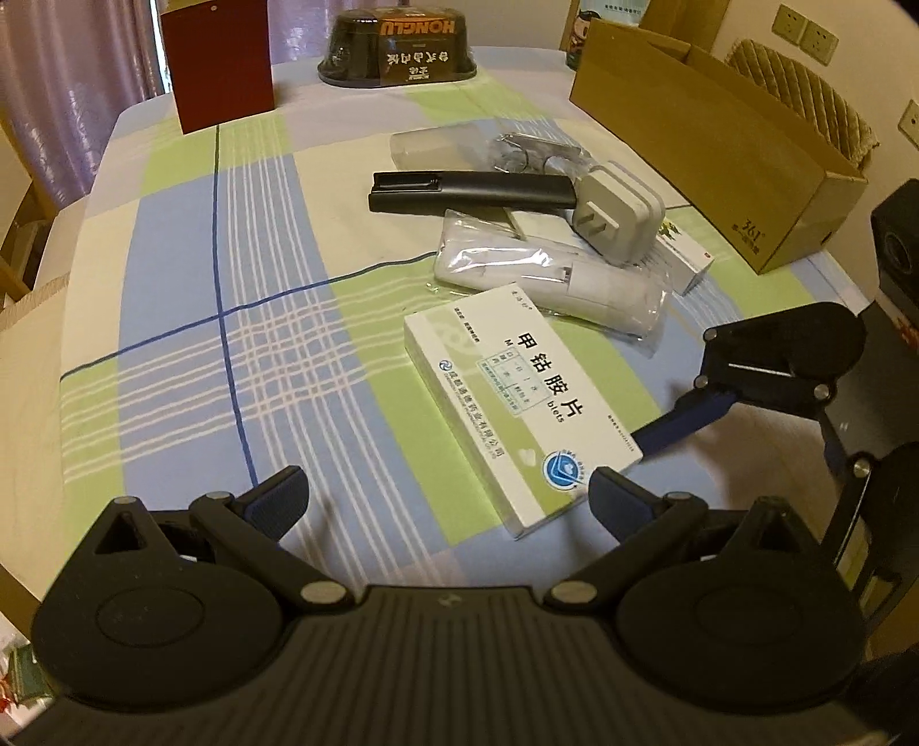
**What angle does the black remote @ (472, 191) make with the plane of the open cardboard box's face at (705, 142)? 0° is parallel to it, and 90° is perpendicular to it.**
66 degrees.

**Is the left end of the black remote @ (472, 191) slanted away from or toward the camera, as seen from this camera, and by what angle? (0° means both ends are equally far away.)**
Toward by 4 degrees.

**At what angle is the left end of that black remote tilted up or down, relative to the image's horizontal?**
0 degrees.

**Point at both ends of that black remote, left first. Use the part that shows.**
(368, 195) and (577, 194)

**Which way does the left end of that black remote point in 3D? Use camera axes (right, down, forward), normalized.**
(-1.00, 0.02, -0.02)

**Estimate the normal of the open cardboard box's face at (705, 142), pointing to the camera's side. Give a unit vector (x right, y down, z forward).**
(-0.90, 0.32, -0.29)

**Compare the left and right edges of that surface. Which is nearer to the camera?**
Right.

